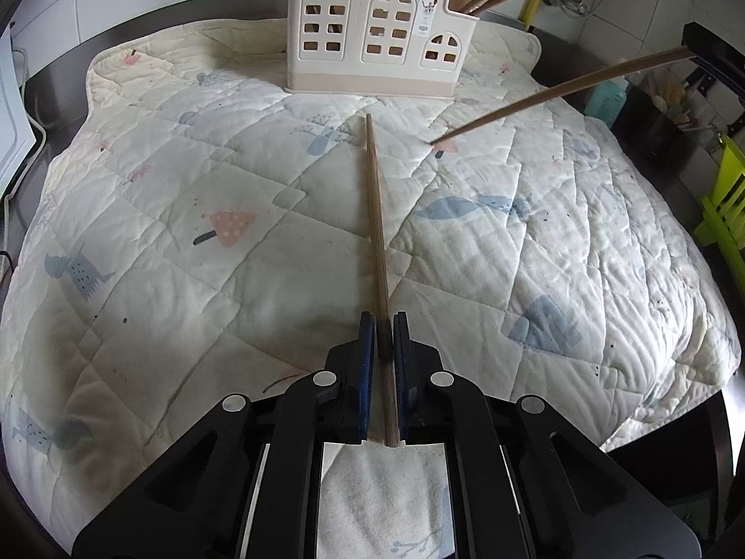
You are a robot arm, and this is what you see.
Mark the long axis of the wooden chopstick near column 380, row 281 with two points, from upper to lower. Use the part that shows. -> column 368, row 114 and column 393, row 446
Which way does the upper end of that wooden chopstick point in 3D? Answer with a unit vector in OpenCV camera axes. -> x=-0.05, y=-0.85, z=0.52
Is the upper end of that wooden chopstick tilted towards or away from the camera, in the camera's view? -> Away
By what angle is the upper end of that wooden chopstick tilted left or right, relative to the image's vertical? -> 4° left
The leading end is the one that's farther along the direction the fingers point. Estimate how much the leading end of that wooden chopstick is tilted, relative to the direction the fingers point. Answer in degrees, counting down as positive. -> -37
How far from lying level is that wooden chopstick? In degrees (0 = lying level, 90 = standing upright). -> 1°
